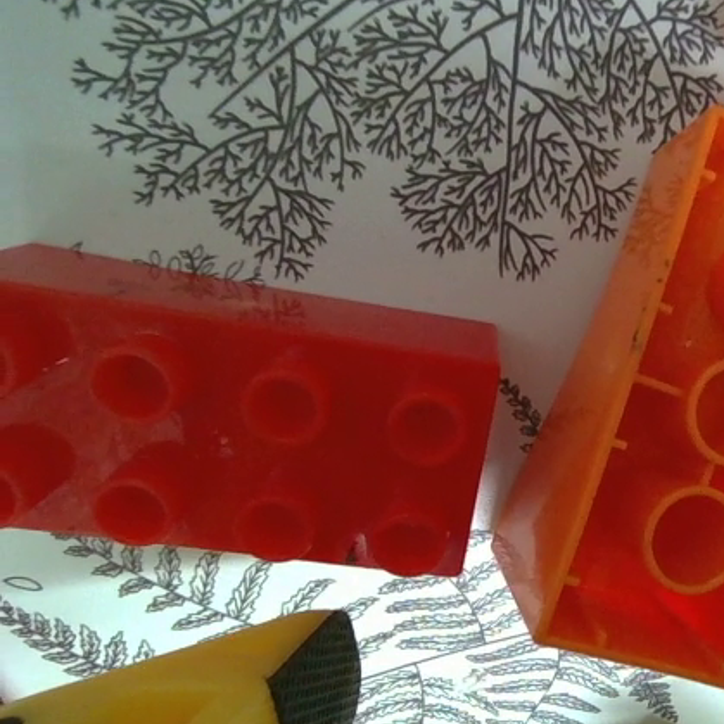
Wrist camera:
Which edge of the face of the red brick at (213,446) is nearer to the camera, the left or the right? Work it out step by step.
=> Normal (right, down, forward): x=-0.14, y=0.29, z=-0.95
Result: right
